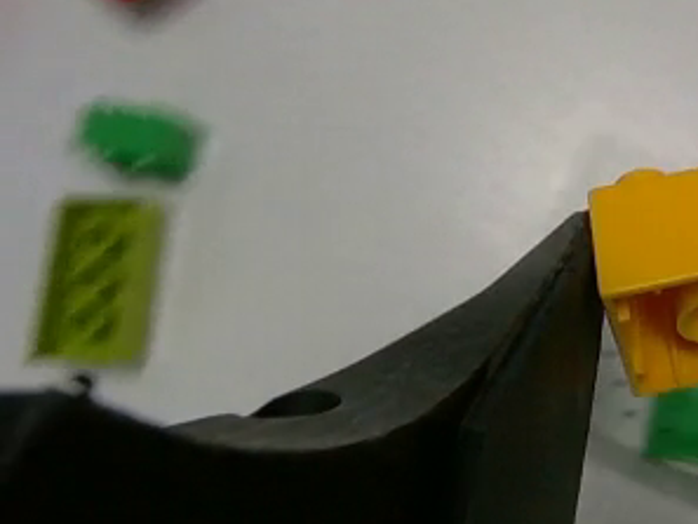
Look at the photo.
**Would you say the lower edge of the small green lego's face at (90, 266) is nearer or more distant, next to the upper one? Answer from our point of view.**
Nearer.

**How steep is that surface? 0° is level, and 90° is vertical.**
2°.

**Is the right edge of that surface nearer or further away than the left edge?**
Nearer.

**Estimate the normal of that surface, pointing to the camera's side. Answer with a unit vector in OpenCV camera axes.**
[-0.33, -0.13, -0.94]

